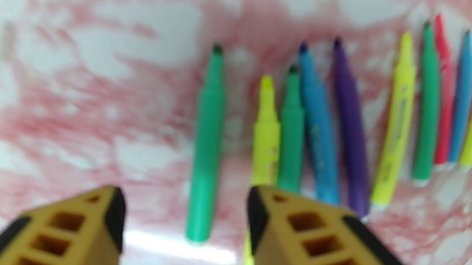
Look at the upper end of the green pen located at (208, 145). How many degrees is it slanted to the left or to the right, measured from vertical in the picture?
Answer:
6 degrees to the right
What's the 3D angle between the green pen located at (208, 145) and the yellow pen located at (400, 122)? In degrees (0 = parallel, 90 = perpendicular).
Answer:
9 degrees
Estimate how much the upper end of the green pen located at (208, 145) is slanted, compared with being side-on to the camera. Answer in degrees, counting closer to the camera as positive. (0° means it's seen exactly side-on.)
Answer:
4
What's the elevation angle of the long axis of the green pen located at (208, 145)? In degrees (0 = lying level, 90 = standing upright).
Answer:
4 degrees
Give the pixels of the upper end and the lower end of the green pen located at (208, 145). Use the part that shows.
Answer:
(217, 45) and (196, 242)
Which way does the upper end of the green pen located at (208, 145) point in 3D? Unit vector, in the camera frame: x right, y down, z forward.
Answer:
x=0.09, y=-1.00, z=-0.01
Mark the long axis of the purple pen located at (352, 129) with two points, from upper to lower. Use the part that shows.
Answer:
(333, 38) and (359, 219)
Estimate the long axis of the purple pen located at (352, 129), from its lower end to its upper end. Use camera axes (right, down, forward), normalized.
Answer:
x=-0.18, y=-0.98, z=-0.05
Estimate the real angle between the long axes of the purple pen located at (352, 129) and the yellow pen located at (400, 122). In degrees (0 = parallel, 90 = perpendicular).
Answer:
24 degrees
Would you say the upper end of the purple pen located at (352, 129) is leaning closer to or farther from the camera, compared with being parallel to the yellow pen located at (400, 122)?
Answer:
closer to the camera
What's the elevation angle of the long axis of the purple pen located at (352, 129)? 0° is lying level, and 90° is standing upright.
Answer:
2 degrees
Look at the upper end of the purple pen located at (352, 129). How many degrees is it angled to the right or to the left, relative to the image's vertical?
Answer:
8 degrees to the left
